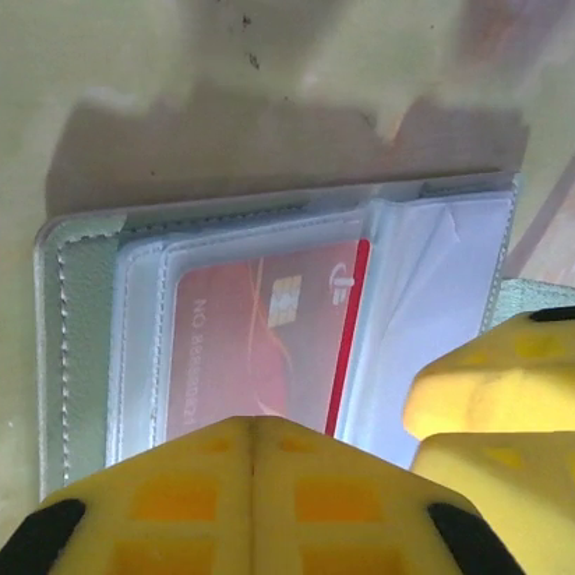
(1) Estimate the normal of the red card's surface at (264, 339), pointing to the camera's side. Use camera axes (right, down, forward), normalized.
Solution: x=0.65, y=0.36, z=-0.67
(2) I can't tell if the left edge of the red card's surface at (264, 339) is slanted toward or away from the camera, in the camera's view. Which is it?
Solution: Toward
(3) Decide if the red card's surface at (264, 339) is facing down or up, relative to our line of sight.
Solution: Down
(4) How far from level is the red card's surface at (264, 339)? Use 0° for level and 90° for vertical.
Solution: 2°
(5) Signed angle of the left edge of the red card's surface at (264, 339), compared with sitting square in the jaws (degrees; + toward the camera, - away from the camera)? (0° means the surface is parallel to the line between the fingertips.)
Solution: 38
